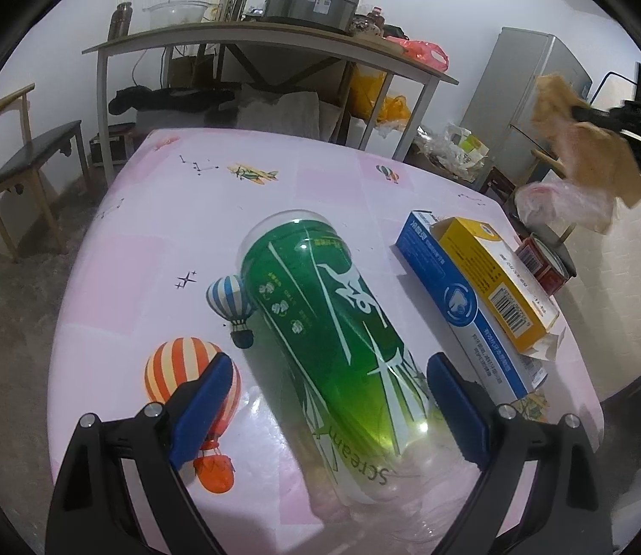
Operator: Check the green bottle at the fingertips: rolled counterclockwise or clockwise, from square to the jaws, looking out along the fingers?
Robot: counterclockwise
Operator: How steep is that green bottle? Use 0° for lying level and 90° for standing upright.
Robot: 8 deg
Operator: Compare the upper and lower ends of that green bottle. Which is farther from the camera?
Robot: upper
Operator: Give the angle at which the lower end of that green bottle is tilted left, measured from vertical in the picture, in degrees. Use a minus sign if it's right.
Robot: -24
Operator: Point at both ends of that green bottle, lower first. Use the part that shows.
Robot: (407, 503) and (280, 212)
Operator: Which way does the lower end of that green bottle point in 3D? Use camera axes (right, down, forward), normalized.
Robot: [0.37, 0.82, -0.45]
